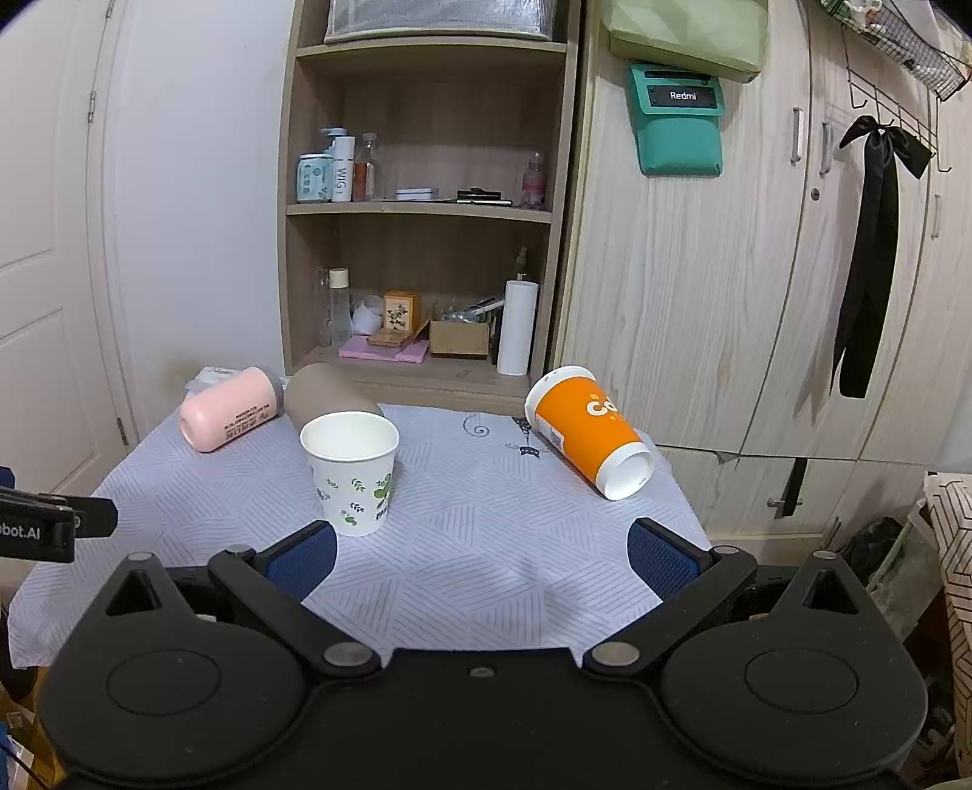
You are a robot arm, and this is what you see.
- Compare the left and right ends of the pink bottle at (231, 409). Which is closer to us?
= left
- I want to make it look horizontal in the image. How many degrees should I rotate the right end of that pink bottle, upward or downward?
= turn it down by 29°
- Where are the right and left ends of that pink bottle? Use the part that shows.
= (280, 383) and (184, 435)
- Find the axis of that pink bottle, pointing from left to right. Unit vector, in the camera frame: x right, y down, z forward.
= x=0.53, y=-0.40, z=0.75
